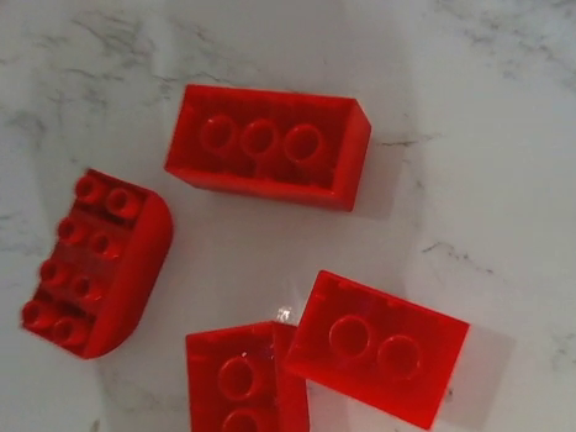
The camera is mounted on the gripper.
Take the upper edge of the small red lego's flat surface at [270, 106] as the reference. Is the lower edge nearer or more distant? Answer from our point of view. Nearer.
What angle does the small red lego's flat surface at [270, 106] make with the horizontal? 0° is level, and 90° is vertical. 7 deg.
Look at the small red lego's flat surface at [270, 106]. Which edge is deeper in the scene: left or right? Left.
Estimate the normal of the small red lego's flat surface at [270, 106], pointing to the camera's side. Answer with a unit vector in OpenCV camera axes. x=-0.45, y=-0.17, z=-0.88
